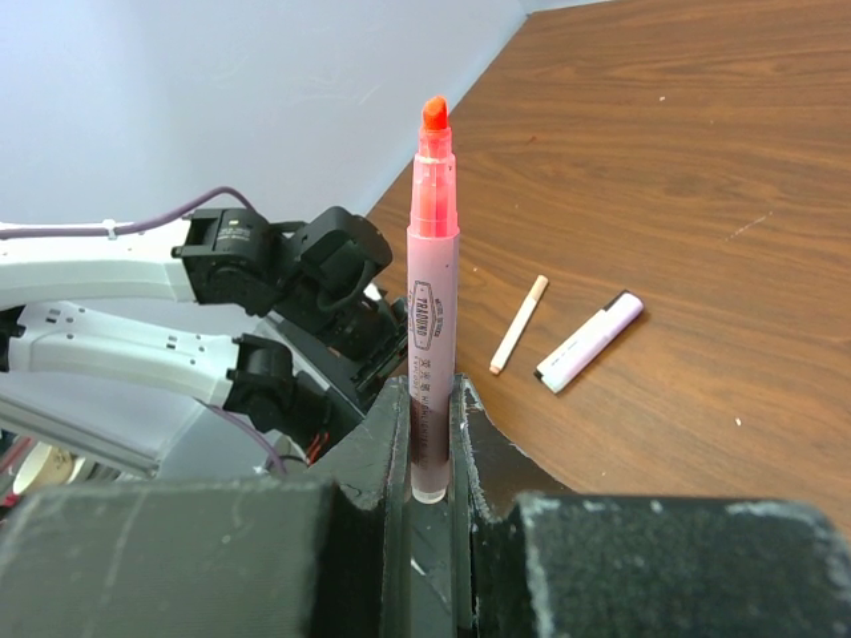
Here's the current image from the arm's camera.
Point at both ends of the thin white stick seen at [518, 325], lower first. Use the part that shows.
[492, 373] and [544, 276]

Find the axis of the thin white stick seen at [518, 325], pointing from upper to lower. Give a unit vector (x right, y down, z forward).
(-0.49, 0.83, -0.25)

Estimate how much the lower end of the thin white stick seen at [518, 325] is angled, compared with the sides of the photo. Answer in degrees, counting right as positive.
-28

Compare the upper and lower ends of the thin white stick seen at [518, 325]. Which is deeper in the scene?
upper

